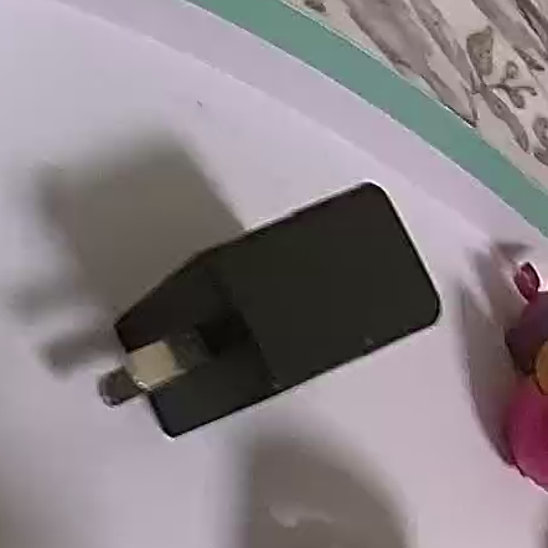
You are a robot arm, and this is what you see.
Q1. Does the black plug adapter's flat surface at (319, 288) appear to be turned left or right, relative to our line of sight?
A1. right

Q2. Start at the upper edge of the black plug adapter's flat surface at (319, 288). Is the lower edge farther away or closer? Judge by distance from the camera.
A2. closer

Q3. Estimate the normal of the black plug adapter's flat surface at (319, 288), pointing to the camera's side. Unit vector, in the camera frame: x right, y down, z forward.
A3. (0.55, -0.41, -0.73)

